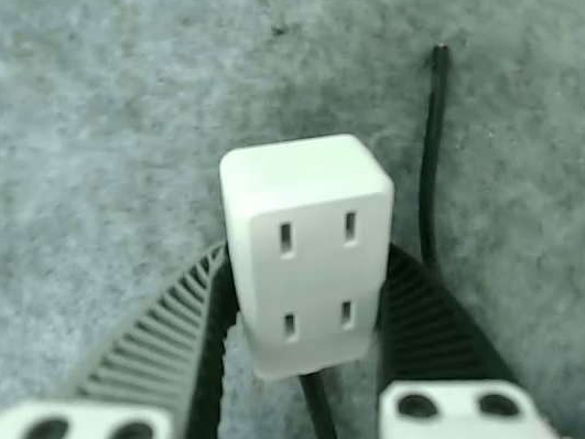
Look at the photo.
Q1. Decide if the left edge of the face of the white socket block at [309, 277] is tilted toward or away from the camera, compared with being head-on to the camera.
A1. Toward the camera

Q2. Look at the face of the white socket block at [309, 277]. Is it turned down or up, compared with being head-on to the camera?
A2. Down

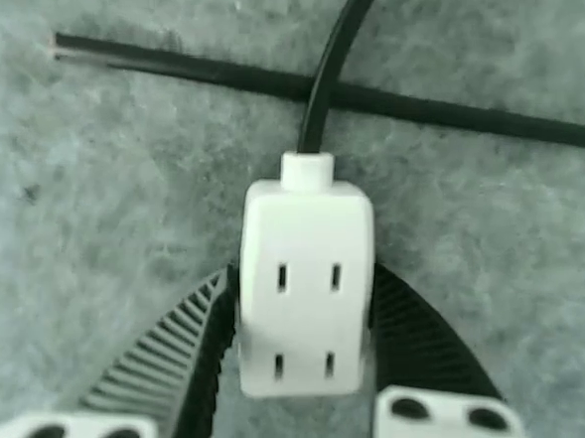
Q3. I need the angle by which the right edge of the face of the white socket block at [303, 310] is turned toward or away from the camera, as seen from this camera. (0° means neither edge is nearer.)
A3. Away from the camera by 5°

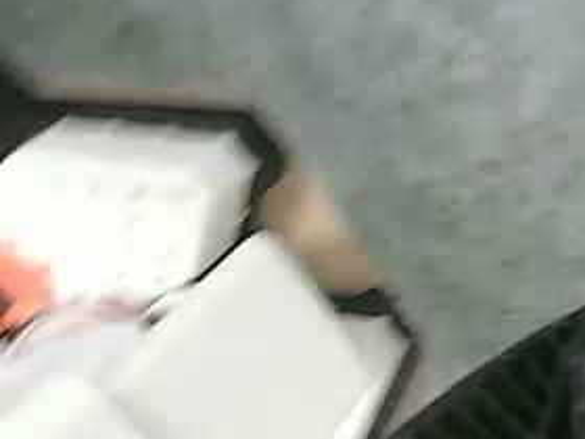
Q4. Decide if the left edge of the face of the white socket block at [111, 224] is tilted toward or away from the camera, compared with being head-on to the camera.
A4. Away from the camera

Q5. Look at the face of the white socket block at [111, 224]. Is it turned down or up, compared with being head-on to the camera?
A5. Down

